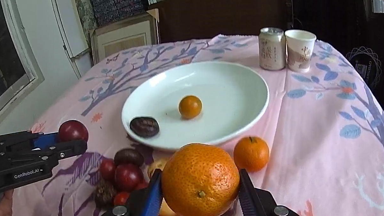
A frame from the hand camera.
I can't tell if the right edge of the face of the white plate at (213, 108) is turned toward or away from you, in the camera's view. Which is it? Toward
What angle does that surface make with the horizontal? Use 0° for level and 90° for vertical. 1°
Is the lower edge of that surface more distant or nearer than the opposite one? Nearer
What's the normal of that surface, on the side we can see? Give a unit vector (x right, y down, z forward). (-0.19, -0.79, -0.59)
